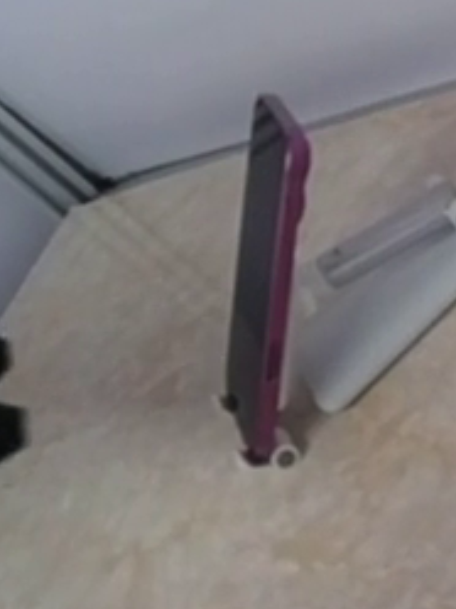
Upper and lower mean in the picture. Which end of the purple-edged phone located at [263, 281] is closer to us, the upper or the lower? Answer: upper
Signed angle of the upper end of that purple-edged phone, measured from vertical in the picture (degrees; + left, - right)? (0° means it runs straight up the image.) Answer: -6
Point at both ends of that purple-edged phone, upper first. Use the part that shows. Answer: [285, 97] and [245, 464]
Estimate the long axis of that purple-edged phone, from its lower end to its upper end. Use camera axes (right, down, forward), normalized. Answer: x=0.09, y=-0.91, z=-0.41
